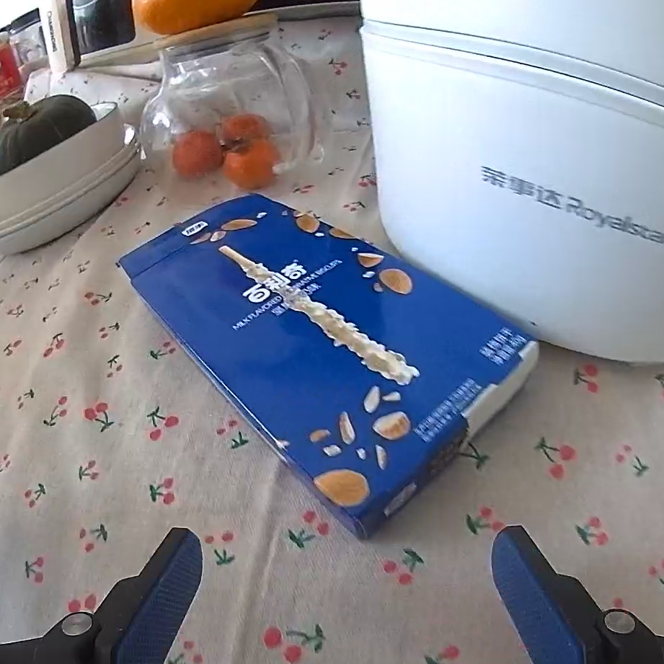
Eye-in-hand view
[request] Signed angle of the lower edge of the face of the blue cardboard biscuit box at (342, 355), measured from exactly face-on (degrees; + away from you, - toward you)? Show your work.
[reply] Normal (right, down, forward): (-0.09, -0.70, -0.71)
Result: -42
